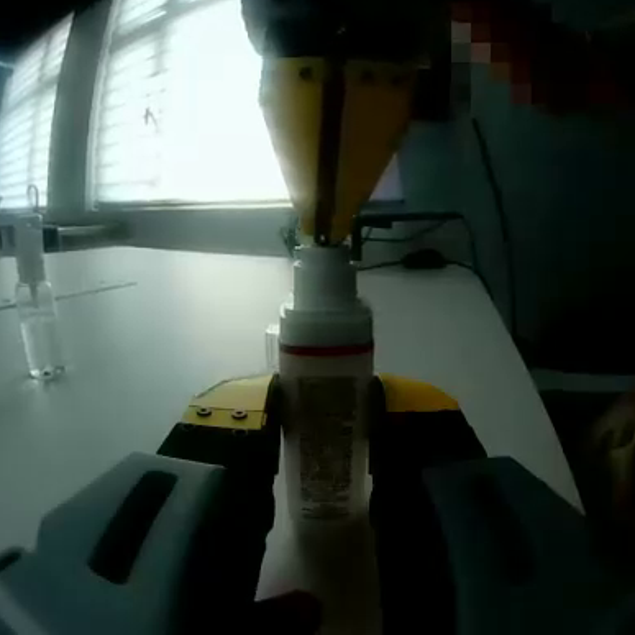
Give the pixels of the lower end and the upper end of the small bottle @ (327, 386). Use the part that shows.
(322, 523) and (330, 246)
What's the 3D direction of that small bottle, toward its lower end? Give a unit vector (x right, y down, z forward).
(-0.01, 0.98, 0.20)
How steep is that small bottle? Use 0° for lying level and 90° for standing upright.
84°
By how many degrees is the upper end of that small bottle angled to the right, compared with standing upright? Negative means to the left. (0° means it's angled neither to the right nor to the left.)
1
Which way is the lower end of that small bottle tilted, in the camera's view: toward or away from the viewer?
away from the viewer
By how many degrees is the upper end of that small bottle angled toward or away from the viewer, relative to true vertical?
away from the viewer by 6°
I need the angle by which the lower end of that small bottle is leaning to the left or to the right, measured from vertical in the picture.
to the left by 2°
